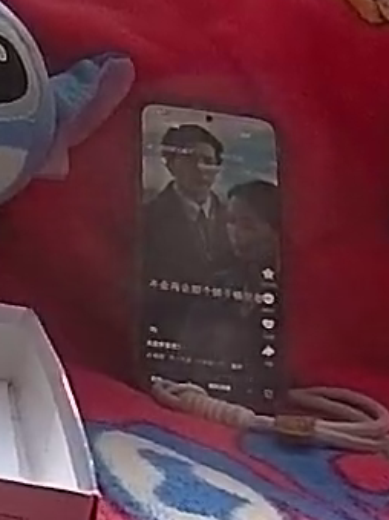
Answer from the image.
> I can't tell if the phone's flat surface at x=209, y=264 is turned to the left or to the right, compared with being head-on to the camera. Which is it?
to the right
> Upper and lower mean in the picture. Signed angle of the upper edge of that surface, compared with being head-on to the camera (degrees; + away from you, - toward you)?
22
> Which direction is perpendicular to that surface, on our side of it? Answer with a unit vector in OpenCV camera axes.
x=0.20, y=-0.36, z=-0.91
